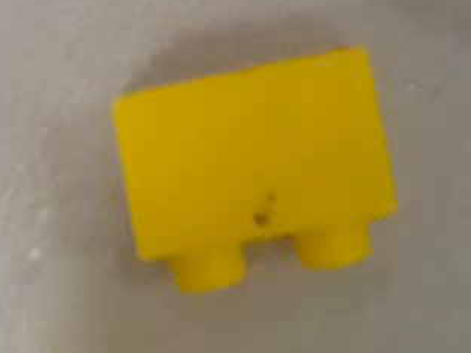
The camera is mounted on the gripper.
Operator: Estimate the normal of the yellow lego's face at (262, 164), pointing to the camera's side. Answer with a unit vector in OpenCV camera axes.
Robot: (0.02, 0.13, -0.99)
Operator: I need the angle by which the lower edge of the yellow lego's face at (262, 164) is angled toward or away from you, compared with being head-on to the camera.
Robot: away from me by 7 degrees
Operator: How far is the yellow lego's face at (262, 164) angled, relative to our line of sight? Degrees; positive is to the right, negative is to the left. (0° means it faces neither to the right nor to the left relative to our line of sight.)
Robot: 3
